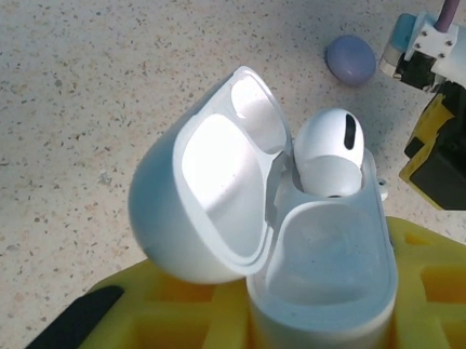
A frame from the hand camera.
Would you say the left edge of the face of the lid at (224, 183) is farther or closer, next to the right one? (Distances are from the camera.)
Closer
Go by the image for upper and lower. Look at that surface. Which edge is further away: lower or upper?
Upper
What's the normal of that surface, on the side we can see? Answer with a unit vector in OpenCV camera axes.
(0.78, -0.38, -0.49)
